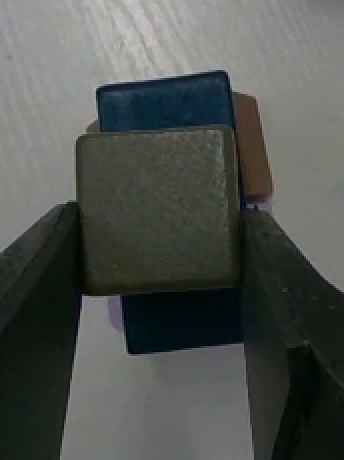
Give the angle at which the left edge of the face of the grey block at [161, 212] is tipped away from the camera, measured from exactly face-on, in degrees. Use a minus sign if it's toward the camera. 6
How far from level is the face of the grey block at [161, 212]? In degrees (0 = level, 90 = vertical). 6 degrees.
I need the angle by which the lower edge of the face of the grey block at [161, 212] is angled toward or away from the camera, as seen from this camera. 6 degrees toward the camera.
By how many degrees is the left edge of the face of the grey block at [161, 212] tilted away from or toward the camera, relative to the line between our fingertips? 3 degrees away from the camera.
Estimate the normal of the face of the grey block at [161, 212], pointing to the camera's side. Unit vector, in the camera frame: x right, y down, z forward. [-0.09, -0.08, -0.99]
